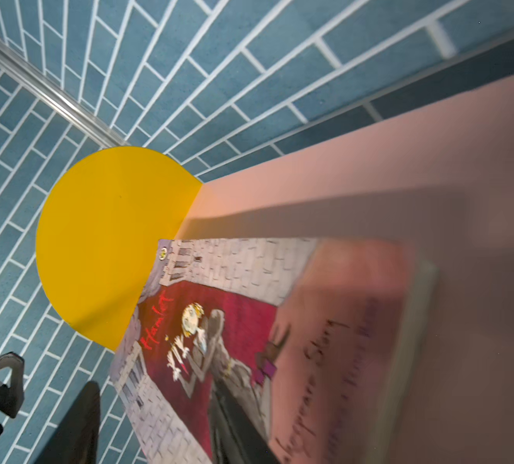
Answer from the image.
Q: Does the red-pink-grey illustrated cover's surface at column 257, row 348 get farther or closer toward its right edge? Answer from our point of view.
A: Closer
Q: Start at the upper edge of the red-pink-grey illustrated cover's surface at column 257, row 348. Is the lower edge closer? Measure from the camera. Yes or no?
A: Yes
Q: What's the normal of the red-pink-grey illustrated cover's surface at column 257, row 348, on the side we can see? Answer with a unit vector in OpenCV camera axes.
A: [-0.65, -0.47, -0.60]
